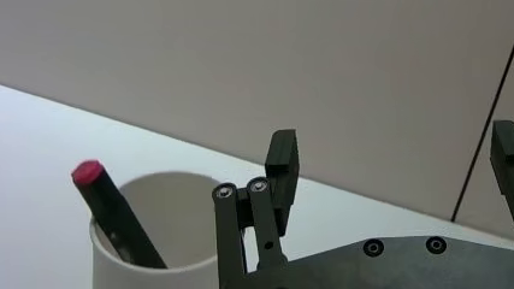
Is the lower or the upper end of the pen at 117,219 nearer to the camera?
The upper end
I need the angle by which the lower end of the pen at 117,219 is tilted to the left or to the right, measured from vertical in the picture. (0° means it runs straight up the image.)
To the right by 34°
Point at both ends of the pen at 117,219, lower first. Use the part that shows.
156,275 and 80,163
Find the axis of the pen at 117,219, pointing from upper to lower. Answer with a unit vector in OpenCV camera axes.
x=0.40, y=0.77, z=0.50
